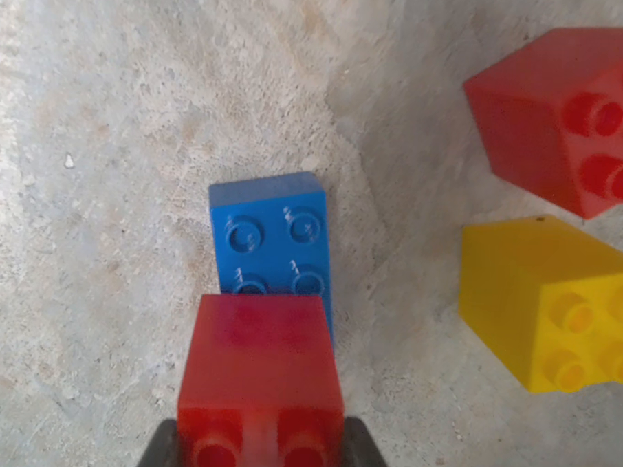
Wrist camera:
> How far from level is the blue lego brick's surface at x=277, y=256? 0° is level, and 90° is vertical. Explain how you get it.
Normal (right, down, forward): x=0.13, y=0.31, z=-0.94
Up: x=0.21, y=0.40, z=-0.89
Result: 8°.
